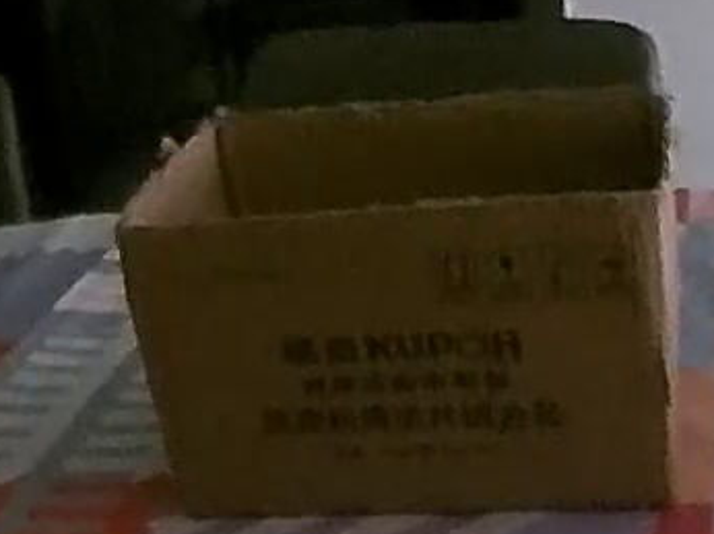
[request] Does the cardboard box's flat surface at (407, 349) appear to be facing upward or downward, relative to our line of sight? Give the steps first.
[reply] Normal (right, down, forward): [-0.22, 0.42, -0.88]
Result: Down.
